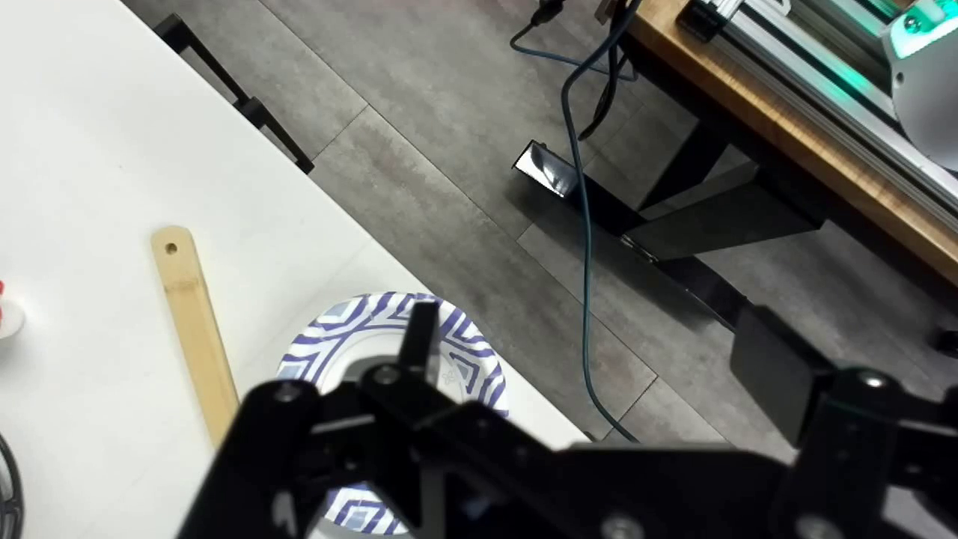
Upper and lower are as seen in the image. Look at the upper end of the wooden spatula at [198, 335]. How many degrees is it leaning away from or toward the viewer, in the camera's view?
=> 4° away
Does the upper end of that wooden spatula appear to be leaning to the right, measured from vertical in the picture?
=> nope
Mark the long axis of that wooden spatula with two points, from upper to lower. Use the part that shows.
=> [167, 226] and [229, 444]
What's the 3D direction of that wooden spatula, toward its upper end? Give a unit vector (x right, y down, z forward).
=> [-0.29, -0.96, 0.04]
